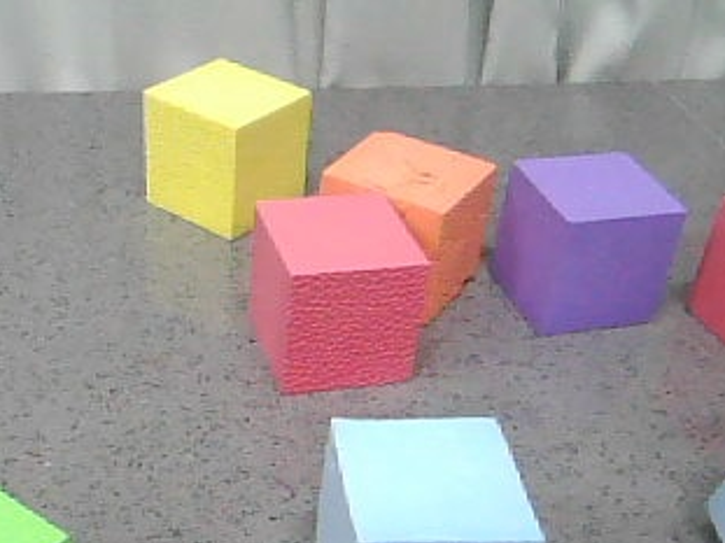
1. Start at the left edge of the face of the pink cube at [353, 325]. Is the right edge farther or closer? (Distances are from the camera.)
Farther.
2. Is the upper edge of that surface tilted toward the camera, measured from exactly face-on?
Yes.
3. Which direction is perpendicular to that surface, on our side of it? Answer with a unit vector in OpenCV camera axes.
x=0.30, y=0.52, z=-0.80
